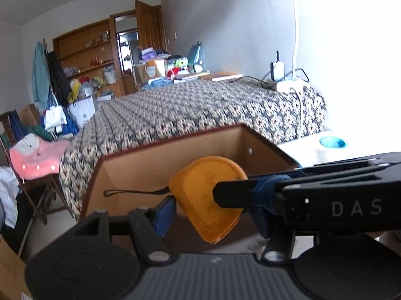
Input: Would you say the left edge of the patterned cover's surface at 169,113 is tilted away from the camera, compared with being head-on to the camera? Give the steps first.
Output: Normal (right, down, forward): x=-0.15, y=-0.88, z=-0.46
Result: Yes
